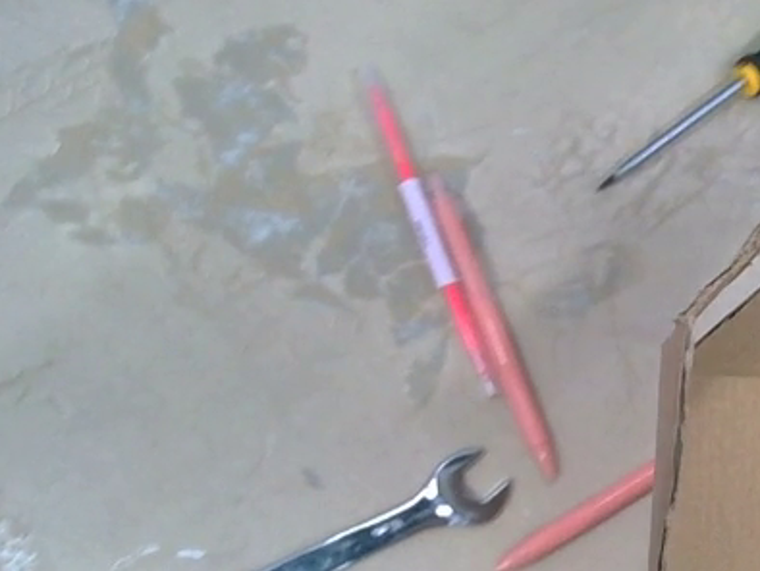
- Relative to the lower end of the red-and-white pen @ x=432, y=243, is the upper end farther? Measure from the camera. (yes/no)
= yes
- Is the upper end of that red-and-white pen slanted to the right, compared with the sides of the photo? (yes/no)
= no
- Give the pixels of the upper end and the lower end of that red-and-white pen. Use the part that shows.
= x=366, y=70 and x=492, y=395
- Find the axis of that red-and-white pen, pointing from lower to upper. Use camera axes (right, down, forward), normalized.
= x=-0.31, y=-0.91, z=0.26
